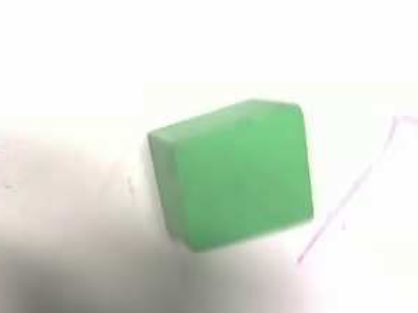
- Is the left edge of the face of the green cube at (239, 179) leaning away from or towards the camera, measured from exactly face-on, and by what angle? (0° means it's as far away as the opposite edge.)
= Towards the camera by 19°
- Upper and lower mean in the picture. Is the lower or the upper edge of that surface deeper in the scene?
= The lower edge
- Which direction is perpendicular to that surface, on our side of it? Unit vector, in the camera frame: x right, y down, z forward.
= [0.28, 0.13, -0.95]
